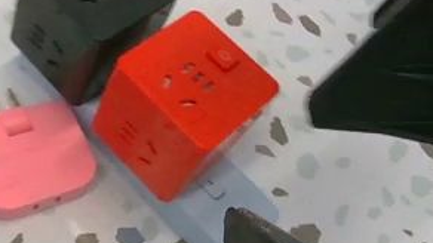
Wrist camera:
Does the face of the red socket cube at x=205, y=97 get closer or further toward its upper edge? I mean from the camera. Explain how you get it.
Normal (right, down, forward): x=0.36, y=-0.47, z=-0.80
Result: further
